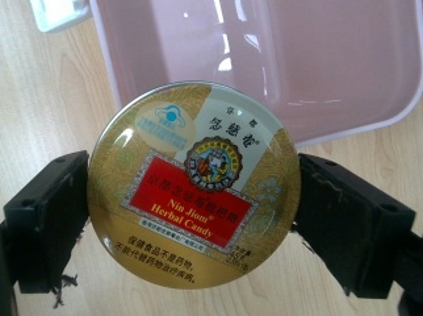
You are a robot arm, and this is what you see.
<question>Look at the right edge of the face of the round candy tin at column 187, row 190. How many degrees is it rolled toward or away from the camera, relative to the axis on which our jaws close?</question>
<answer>1° toward the camera</answer>
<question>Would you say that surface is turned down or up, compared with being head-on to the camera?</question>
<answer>down</answer>
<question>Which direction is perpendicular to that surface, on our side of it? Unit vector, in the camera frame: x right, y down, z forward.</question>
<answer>[0.16, 0.21, -0.96]</answer>
